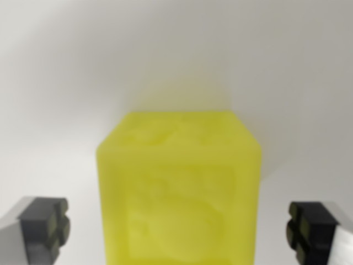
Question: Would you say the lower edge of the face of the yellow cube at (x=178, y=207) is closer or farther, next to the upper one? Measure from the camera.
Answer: farther

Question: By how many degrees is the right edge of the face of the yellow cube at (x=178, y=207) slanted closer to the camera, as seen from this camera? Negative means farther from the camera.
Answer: -1

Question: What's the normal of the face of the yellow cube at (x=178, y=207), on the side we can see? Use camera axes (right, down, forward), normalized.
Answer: (0.01, 0.28, -0.96)

